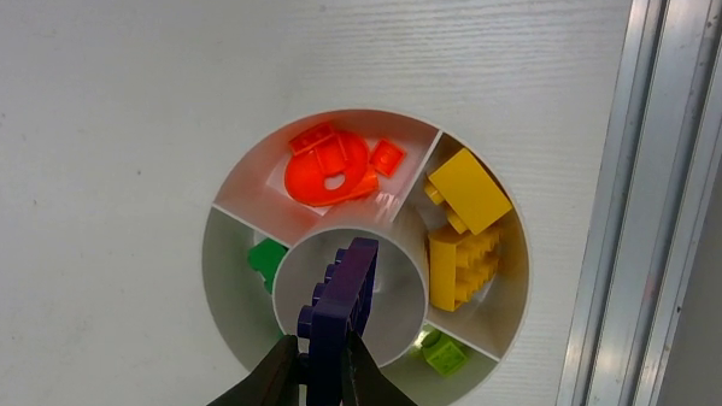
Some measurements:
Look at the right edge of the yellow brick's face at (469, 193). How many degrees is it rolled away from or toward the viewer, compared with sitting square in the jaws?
9° toward the viewer.
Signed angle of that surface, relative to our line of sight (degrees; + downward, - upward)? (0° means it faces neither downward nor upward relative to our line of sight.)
6
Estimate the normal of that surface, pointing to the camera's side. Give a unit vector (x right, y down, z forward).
x=-0.12, y=0.11, z=-0.99
